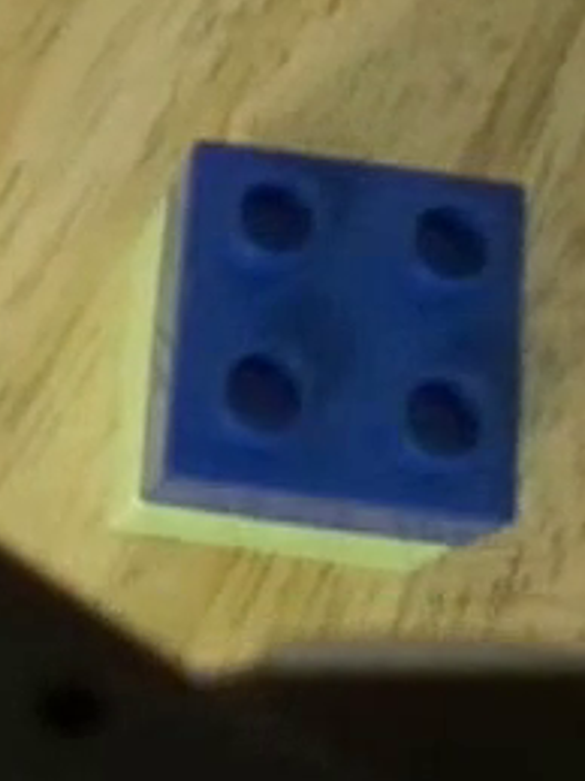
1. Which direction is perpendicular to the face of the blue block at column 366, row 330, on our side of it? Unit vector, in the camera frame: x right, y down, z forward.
x=0.05, y=-0.14, z=-0.99
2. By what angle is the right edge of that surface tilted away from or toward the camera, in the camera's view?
5° away from the camera.
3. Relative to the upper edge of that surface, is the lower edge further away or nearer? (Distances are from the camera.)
Nearer.
